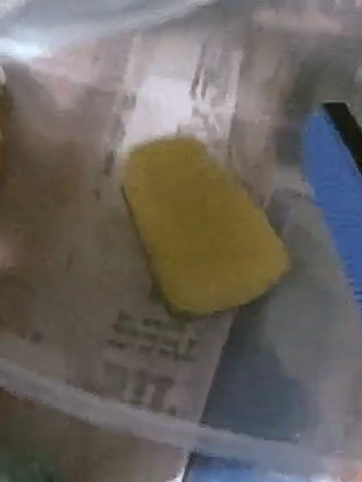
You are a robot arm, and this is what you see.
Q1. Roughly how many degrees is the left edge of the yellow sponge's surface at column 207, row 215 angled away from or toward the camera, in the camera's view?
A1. away by 3°

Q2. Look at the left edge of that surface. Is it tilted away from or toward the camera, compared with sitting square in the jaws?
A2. away

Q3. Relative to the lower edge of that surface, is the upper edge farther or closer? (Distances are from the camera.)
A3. farther

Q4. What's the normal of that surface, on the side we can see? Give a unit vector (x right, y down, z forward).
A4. x=-0.09, y=-0.32, z=-0.95

